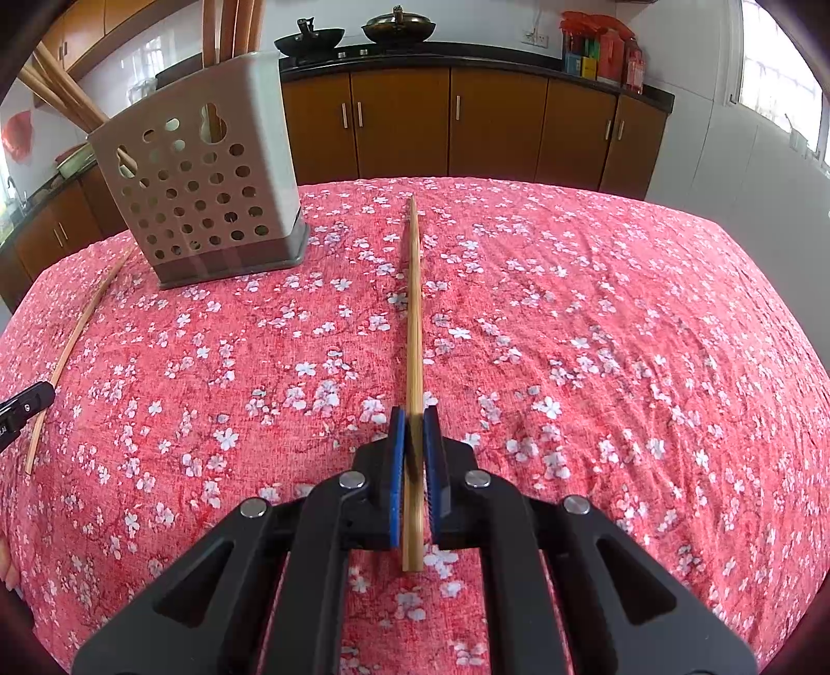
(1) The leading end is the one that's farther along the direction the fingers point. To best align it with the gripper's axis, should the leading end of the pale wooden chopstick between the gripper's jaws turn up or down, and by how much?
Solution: Turn it down by 35°.
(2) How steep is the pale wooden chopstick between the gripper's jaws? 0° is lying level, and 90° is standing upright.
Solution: 0°.
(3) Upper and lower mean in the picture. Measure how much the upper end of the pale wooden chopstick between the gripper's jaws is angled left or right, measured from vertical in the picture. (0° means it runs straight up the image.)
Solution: 0°.
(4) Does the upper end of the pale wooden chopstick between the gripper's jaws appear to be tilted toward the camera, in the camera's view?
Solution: No.
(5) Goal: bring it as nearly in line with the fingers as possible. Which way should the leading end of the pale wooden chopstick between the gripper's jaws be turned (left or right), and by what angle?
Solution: 0°.
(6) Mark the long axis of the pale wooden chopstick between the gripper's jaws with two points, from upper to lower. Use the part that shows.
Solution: (x=414, y=196) and (x=414, y=571)
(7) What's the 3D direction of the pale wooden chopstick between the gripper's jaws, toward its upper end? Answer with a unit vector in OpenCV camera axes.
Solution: x=0.00, y=-0.76, z=0.65
